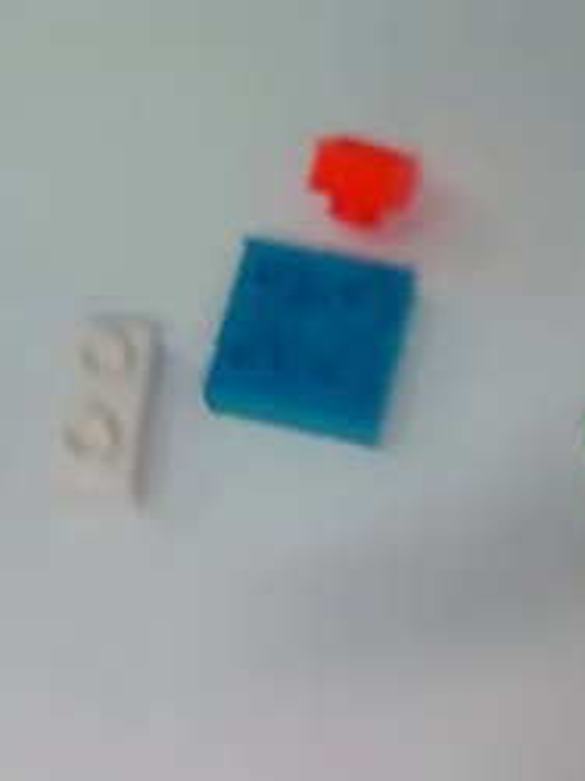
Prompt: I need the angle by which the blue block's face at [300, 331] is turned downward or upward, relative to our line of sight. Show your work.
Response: Normal (right, down, forward): x=-0.09, y=-0.35, z=-0.93
Result: 22° up

